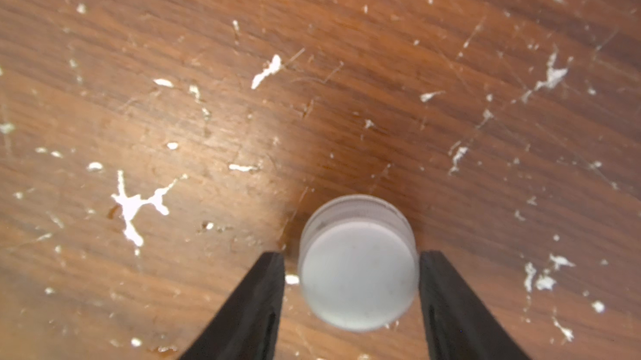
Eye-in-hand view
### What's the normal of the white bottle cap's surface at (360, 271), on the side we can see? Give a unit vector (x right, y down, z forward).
x=-0.07, y=0.34, z=-0.94

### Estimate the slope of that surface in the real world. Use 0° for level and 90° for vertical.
6 deg

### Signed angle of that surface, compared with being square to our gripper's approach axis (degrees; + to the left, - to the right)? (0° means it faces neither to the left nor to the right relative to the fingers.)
0

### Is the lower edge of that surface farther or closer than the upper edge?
farther

